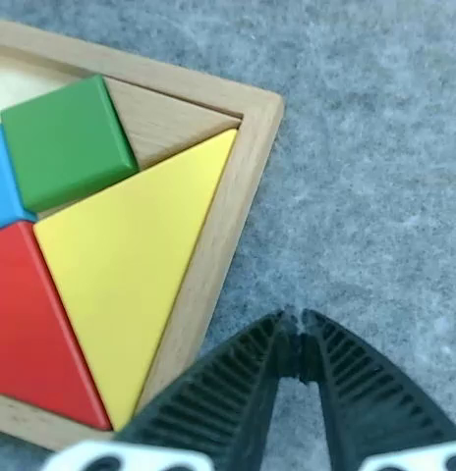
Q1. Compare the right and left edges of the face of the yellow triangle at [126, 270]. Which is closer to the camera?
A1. the right edge

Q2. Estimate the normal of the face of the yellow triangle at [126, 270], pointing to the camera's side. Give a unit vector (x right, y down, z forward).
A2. [-0.21, -0.19, -0.96]

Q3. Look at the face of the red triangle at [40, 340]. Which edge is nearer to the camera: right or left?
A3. the right edge

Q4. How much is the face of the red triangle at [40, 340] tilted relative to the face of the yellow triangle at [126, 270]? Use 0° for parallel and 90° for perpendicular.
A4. 3°

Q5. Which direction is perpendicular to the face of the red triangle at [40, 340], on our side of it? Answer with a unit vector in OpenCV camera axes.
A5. [-0.25, -0.16, -0.96]

